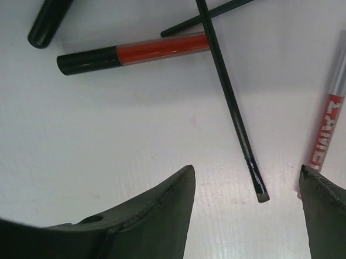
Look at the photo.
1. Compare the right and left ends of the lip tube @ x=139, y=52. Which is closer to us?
the right end
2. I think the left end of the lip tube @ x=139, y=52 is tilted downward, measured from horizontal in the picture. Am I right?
yes
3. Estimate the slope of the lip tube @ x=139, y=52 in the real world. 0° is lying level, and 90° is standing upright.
3 deg
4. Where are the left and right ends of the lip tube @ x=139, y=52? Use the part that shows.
x=58, y=66 and x=207, y=40
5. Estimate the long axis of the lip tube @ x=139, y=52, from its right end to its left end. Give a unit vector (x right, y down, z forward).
x=-0.96, y=0.21, z=0.16
